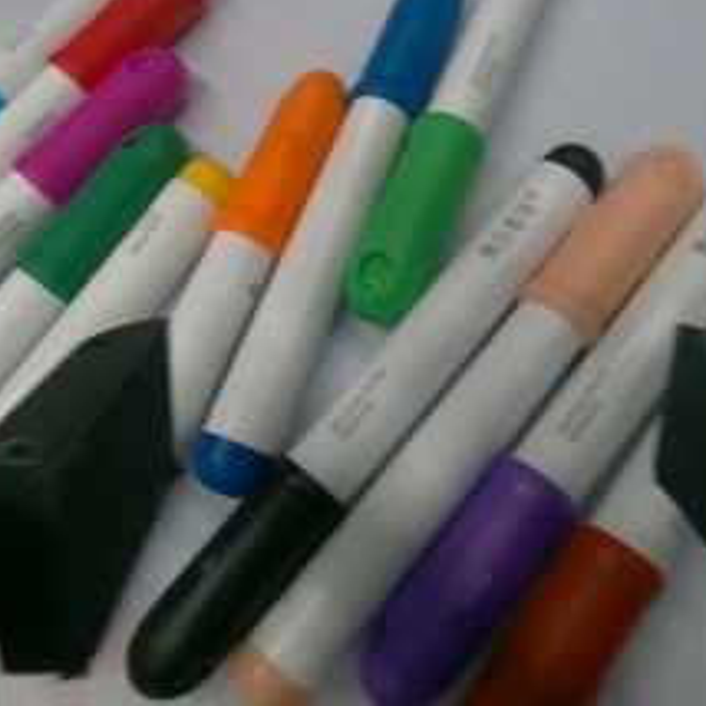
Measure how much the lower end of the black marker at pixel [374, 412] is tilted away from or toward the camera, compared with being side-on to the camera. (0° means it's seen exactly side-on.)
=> Toward the camera by 7 deg
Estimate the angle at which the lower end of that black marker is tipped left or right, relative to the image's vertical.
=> Left by 39 deg
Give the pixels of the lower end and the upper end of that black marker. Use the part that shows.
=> [143, 694] and [588, 151]
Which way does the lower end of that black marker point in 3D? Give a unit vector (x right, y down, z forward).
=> (-0.64, 0.76, -0.14)
